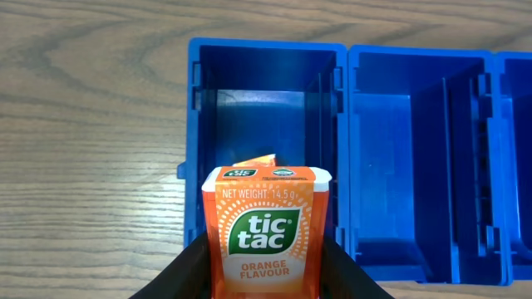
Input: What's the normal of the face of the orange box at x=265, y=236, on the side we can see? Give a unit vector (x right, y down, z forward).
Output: (0.03, 0.17, -0.98)
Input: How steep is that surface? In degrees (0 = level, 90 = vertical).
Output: 16 degrees
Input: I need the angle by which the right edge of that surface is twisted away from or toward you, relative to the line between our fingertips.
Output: away from me by 5 degrees
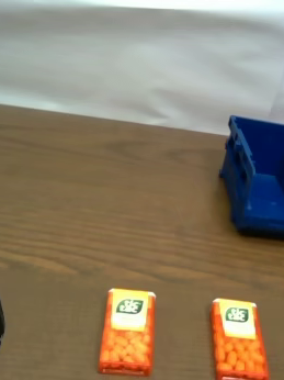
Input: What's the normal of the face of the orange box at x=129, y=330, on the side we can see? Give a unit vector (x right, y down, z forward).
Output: (0.07, -0.79, -0.61)
